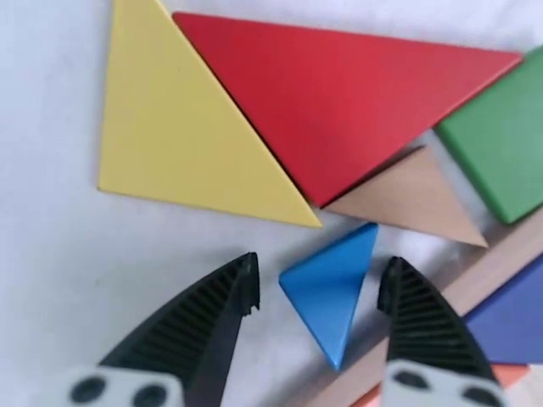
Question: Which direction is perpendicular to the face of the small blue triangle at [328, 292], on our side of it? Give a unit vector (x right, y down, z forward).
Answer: (-0.09, 0.16, -0.98)

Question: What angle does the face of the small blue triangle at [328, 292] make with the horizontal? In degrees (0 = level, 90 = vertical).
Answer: 4 degrees

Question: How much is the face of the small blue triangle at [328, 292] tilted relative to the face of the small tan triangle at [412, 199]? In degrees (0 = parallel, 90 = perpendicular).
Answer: 5 degrees

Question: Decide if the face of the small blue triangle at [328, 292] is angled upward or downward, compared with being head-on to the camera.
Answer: downward

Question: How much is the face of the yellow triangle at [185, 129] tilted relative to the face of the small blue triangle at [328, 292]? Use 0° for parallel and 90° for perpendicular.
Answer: 3 degrees

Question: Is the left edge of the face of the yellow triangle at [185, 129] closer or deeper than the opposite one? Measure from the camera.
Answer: deeper

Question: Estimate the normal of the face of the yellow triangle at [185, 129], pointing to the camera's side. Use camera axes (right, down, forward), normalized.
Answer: (-0.09, 0.22, -0.97)

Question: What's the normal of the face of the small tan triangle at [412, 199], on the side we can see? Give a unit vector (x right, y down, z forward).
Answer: (-0.10, 0.24, -0.97)

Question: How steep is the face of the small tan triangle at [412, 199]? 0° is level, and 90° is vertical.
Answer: 1 degree

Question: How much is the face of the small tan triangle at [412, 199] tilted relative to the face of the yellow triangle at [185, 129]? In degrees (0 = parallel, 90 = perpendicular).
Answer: 1 degree

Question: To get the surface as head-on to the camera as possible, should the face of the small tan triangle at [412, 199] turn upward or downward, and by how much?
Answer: turn it 14 degrees upward

